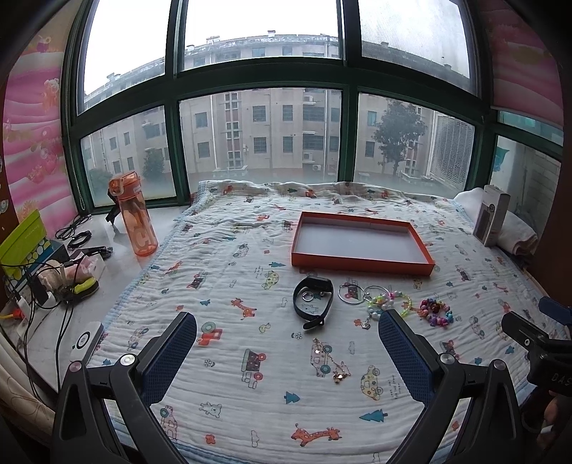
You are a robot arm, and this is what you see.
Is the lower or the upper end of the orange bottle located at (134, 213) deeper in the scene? The lower end
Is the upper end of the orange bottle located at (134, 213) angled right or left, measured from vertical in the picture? Left
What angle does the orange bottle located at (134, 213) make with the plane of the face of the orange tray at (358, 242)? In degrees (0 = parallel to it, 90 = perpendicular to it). 87°
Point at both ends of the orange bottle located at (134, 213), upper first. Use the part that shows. (124, 172) and (148, 254)
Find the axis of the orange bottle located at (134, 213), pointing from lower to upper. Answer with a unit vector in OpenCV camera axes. (-0.03, -0.89, -0.46)
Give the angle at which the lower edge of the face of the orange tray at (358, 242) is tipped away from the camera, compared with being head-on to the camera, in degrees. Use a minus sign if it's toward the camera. -58
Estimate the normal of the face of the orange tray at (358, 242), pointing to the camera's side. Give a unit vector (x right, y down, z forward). (-0.02, -0.86, -0.50)
